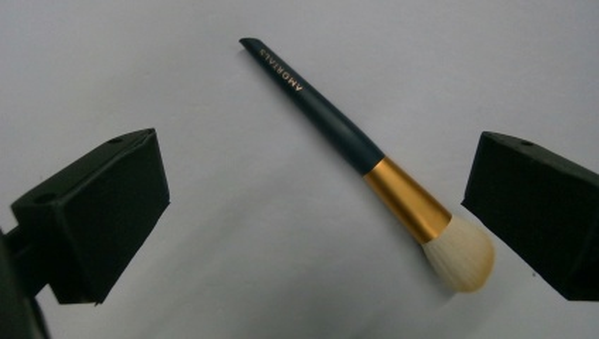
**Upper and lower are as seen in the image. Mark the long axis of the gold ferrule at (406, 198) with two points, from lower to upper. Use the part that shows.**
(440, 233) and (375, 166)

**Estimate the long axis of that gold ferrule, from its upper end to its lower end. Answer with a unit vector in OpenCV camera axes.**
[0.68, 0.72, -0.10]

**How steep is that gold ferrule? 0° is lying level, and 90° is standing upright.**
3°

